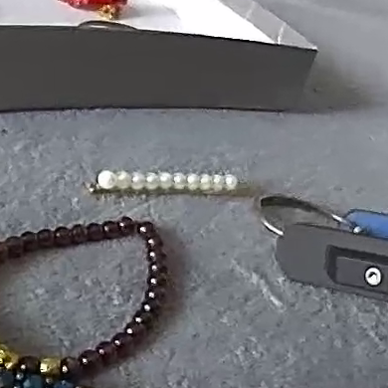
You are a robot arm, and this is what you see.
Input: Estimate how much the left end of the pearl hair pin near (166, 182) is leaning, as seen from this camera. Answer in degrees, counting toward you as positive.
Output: 31
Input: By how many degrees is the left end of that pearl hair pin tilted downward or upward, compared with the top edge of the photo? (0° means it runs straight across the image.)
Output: upward by 1°
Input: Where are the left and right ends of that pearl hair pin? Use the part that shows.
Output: (88, 181) and (244, 185)
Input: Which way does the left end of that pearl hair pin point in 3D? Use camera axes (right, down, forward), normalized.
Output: x=-0.83, y=-0.01, z=-0.55
